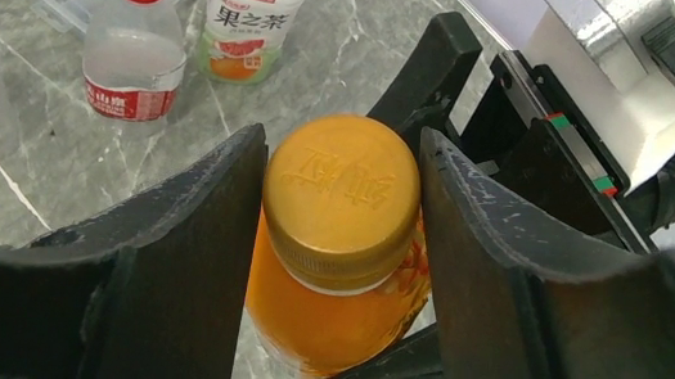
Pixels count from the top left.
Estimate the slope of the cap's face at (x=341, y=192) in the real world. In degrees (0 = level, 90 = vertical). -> 21 degrees
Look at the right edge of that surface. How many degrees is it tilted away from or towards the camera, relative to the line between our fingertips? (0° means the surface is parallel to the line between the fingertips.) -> Away from the camera by 2 degrees
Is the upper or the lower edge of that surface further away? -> The upper edge
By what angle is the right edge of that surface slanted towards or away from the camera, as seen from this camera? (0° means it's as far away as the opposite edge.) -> 0 degrees
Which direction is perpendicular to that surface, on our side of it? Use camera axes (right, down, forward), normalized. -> [-0.01, -0.35, -0.94]
